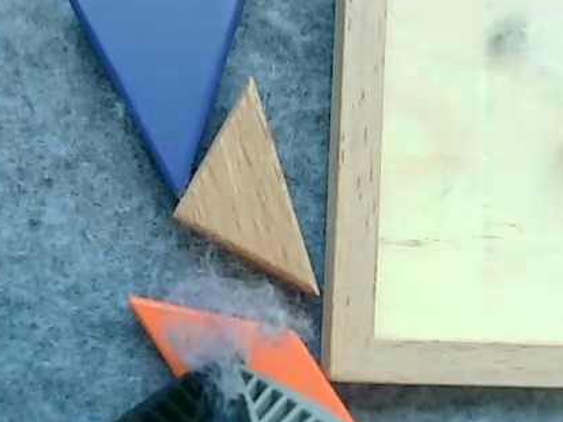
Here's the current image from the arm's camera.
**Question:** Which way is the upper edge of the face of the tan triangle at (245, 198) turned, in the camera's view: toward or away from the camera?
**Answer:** Away from the camera.

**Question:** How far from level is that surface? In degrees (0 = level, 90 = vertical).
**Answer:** 1°.

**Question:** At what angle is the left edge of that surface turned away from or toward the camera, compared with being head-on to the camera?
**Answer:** 6° toward the camera.

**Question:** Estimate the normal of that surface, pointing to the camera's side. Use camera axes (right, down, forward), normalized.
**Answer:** (0.15, -0.20, -0.97)

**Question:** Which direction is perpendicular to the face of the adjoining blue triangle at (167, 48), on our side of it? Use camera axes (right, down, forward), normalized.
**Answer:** (0.20, -0.19, -0.96)

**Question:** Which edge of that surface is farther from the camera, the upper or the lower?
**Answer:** The upper edge.

